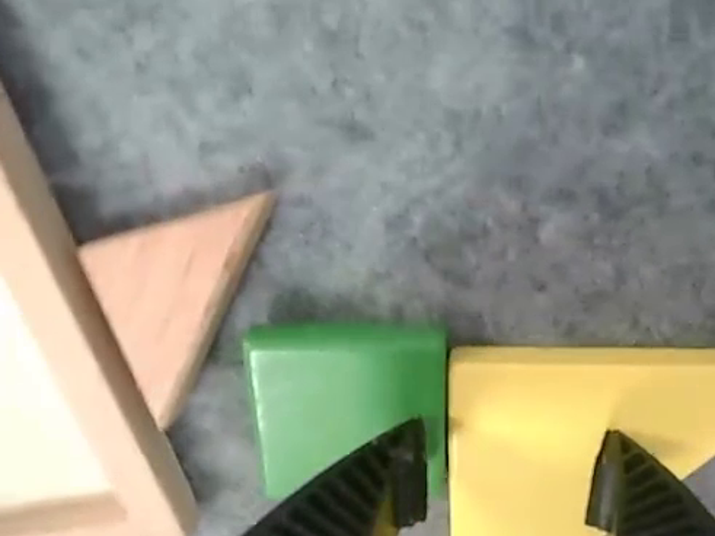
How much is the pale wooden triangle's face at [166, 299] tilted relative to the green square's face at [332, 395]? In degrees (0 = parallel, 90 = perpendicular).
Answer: 4°
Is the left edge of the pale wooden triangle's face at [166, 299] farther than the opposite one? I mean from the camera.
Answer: Yes
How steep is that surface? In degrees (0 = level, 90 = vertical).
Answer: 4°
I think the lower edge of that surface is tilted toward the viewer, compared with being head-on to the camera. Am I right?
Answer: No
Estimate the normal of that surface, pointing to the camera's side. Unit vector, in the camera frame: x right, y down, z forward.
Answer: x=-0.21, y=0.28, z=-0.94
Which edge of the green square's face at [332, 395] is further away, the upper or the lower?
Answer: Lower
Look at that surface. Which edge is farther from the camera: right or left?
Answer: Left
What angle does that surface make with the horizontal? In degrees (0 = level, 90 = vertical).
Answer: 2°
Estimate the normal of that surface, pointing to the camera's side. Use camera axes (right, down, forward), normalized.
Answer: x=-0.16, y=0.33, z=-0.93
